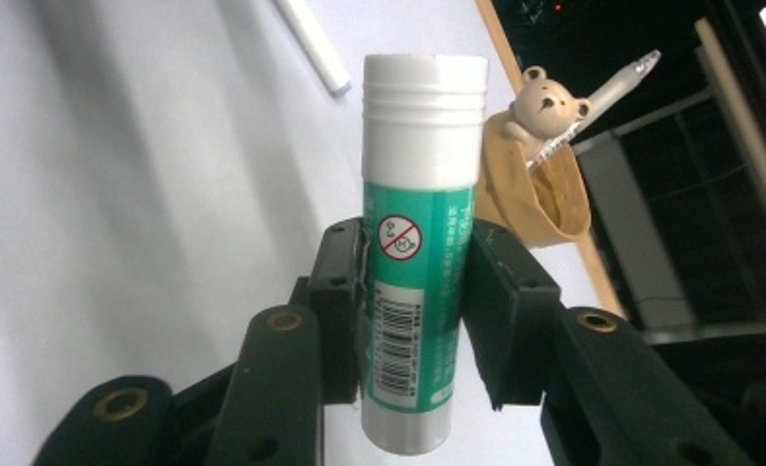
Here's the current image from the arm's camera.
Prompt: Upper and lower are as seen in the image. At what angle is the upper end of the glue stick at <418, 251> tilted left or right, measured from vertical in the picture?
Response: Right by 2°

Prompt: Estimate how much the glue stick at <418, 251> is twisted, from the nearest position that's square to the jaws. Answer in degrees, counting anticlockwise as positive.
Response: 0

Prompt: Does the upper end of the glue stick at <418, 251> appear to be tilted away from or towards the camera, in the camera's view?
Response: Towards the camera

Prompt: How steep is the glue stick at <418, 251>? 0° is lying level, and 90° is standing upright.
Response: 30°

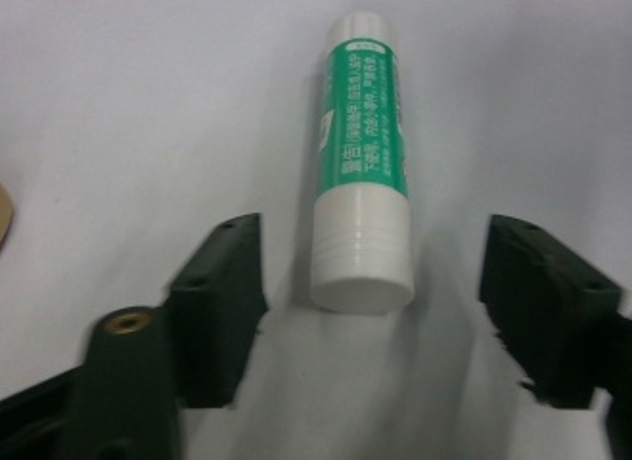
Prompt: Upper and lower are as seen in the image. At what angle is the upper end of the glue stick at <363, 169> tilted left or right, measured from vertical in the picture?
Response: Left by 1°

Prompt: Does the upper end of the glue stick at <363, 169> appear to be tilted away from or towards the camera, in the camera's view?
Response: Away from the camera

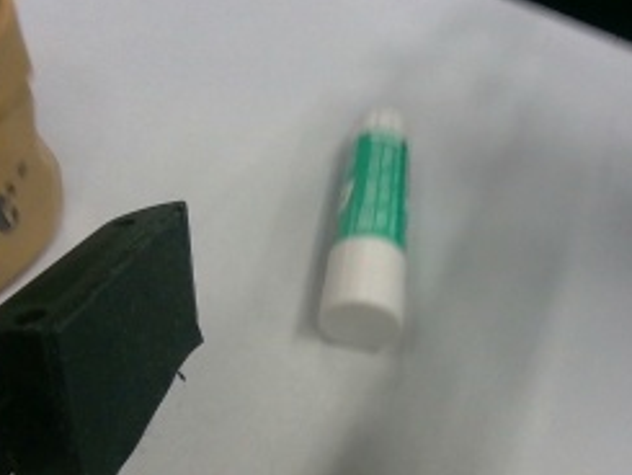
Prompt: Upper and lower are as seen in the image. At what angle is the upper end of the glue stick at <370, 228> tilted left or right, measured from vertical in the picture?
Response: Right by 8°

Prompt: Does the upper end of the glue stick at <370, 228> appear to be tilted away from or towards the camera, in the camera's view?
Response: Away from the camera

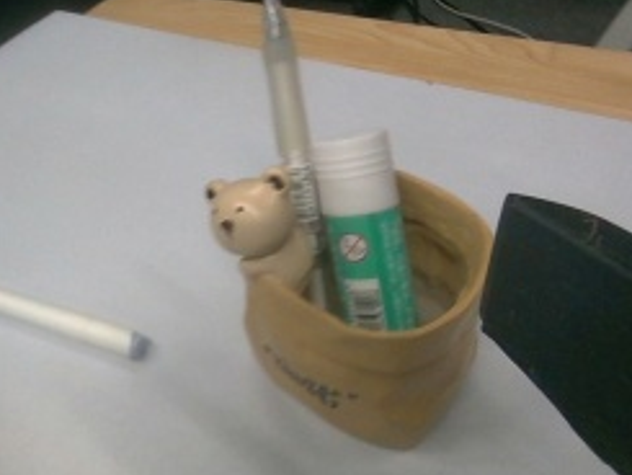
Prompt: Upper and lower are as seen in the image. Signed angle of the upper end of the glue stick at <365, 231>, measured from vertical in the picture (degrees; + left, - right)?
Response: 10

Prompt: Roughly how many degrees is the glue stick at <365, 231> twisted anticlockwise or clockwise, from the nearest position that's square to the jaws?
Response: Anticlockwise by 12°

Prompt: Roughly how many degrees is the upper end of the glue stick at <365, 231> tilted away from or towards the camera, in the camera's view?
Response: Towards the camera by 12°

